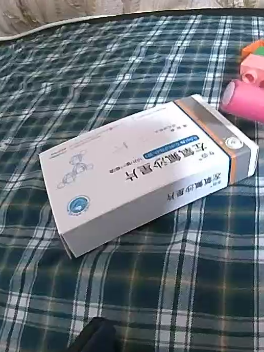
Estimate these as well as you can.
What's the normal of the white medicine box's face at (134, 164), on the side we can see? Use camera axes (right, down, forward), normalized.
(-0.19, -0.71, -0.68)
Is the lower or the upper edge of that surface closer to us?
lower
